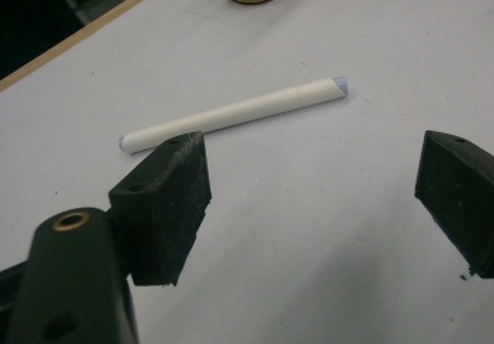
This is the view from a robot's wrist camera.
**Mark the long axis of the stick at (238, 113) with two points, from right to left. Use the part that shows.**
(347, 85) and (120, 143)

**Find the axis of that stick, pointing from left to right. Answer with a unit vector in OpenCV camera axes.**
(0.94, -0.22, -0.27)

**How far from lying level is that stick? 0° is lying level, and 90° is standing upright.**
1 degree

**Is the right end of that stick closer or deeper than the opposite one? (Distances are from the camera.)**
Closer

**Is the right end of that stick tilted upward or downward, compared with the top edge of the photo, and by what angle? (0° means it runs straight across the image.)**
Upward by 14 degrees

